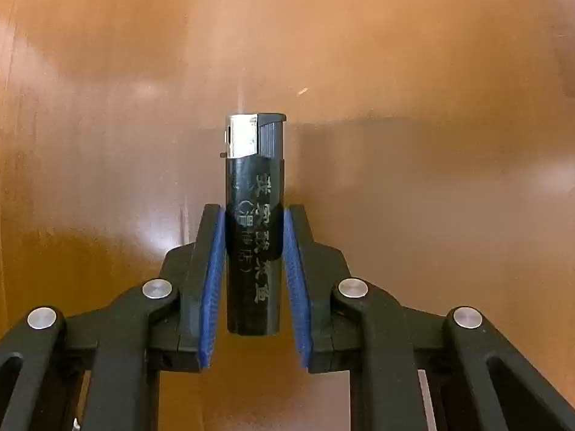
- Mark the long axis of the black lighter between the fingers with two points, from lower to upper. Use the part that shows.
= (253, 335) and (256, 113)
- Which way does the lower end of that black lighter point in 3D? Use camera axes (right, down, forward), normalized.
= [-0.02, 0.97, 0.23]
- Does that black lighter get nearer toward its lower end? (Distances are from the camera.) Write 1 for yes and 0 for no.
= 0
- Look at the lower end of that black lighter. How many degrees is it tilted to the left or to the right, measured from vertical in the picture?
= 1° to the left
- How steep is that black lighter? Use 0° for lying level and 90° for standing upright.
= 13°
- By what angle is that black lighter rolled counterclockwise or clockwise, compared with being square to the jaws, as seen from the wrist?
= 0°
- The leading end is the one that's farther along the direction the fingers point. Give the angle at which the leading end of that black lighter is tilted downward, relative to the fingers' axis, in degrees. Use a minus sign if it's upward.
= -74
